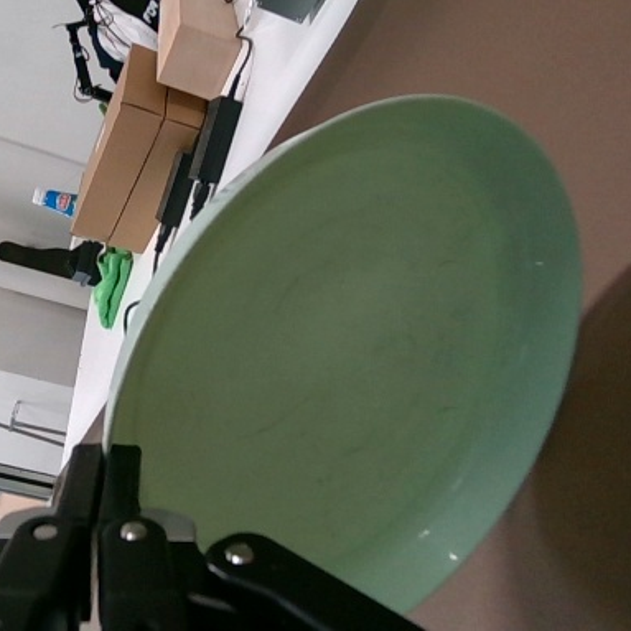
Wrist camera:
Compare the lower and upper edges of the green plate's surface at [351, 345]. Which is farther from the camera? the lower edge
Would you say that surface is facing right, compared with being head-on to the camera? yes
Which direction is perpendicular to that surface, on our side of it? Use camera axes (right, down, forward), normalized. (0.52, 0.38, -0.76)
